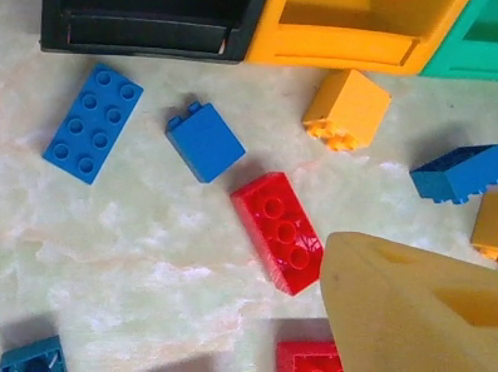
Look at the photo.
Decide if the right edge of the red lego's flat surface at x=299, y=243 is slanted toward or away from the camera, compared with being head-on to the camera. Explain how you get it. Normal (right, down, forward): x=0.30, y=0.00, z=-0.95
Result: Away.
